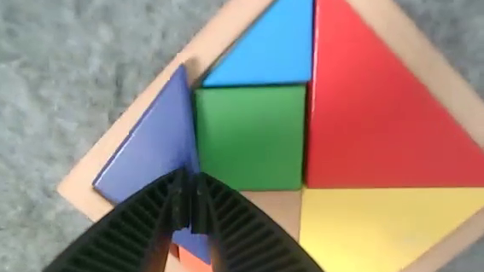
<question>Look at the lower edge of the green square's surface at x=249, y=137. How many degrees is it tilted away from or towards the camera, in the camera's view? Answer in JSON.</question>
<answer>{"direction": "away", "degrees": 17}</answer>
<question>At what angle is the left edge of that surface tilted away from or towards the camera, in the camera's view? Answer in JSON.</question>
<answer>{"direction": "towards", "degrees": 4}</answer>
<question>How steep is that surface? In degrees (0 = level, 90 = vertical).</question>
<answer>1°</answer>
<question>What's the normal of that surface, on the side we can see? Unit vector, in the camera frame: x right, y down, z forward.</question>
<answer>[0.05, 0.28, -0.96]</answer>
